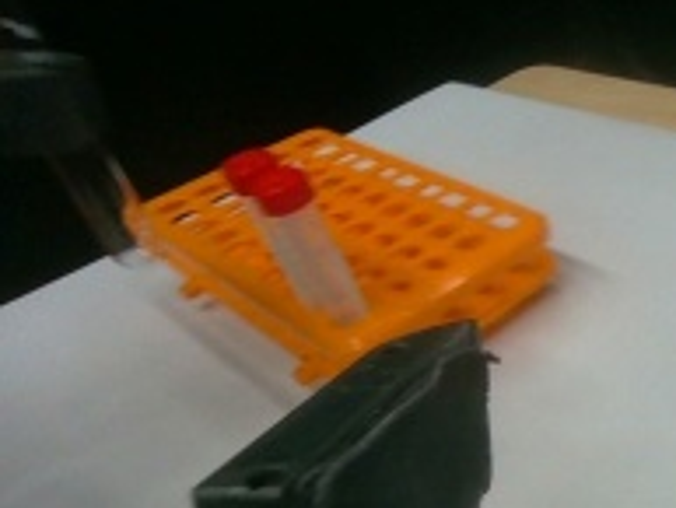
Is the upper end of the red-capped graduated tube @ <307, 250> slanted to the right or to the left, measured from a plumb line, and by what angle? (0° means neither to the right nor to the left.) Right by 2 deg
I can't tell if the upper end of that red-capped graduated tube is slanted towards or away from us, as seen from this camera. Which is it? Towards
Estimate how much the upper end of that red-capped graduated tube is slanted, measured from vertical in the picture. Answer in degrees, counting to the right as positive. -27
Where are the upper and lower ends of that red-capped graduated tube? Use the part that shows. <266, 170> and <346, 325>
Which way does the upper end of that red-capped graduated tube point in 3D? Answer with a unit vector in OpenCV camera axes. x=-0.30, y=-0.73, z=-0.61
